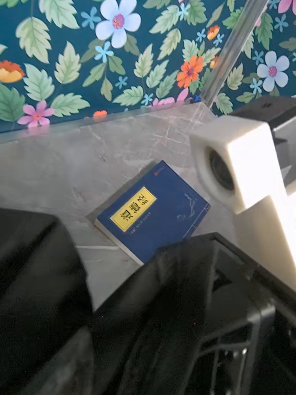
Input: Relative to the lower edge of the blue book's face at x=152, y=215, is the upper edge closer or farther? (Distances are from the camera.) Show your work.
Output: Normal (right, down, forward): (0.35, -0.54, -0.76)
Result: farther
